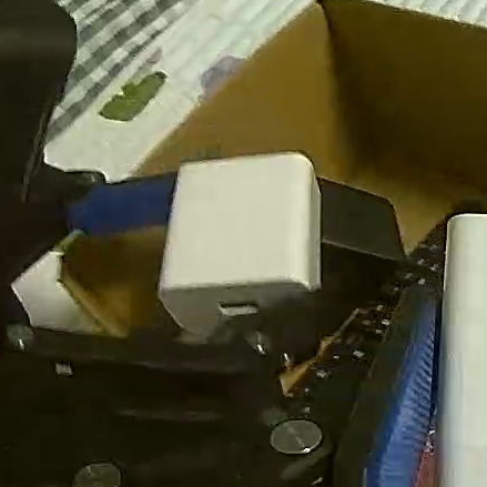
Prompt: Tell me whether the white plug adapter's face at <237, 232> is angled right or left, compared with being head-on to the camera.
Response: left

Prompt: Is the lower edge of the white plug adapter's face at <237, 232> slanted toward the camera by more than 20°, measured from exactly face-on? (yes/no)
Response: yes

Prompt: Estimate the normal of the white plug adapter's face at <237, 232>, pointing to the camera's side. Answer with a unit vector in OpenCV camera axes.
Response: x=-0.27, y=-0.57, z=-0.77

